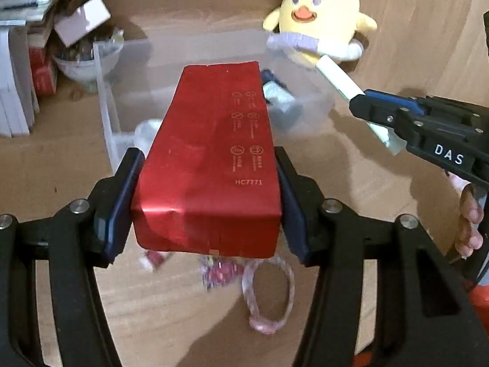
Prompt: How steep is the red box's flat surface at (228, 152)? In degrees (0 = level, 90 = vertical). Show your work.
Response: Normal (right, down, forward): [0.04, -0.67, -0.74]
Up: [0.20, -0.57, -0.80]
Result: 11°

